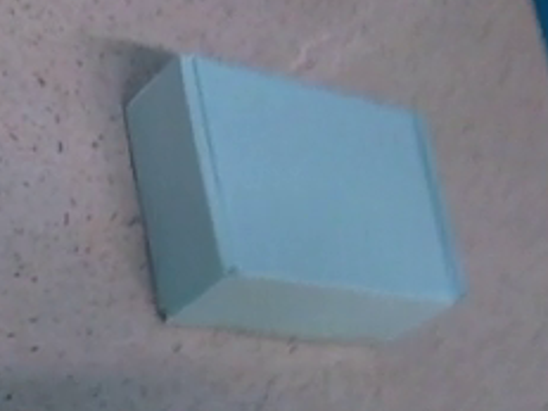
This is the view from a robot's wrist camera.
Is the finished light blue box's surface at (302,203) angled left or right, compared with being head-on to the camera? Right
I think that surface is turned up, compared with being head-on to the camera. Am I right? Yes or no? Yes
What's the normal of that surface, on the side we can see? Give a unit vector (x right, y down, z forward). [0.70, -0.44, -0.57]
